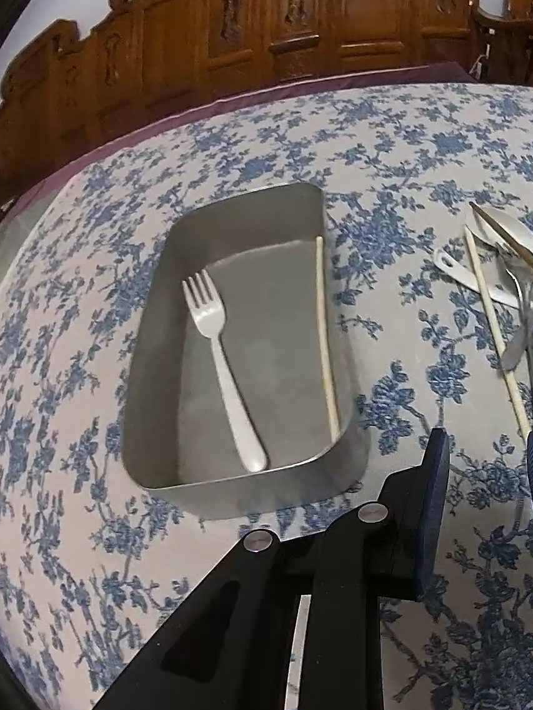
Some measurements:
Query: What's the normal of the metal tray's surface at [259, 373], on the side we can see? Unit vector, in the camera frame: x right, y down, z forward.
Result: [-0.32, -0.56, -0.77]
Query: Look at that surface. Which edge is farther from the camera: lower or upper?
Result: Upper
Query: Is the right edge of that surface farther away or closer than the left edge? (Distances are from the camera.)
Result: Closer
